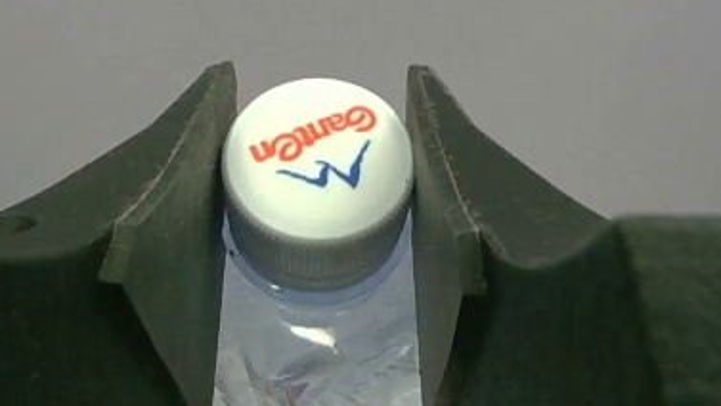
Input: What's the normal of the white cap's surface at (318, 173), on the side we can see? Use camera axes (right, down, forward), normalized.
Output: [0.05, -0.42, -0.91]
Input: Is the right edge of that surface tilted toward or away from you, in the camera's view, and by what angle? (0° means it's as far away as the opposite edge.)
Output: 0 degrees
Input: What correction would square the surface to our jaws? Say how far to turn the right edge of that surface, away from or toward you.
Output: turn it toward me by 3 degrees
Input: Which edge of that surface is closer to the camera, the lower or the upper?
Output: the lower edge
